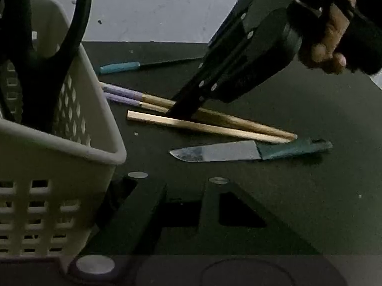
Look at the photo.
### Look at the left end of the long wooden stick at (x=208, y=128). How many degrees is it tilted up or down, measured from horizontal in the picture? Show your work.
Ends: left (x=126, y=114); right (x=289, y=141)
Result: 10 degrees up

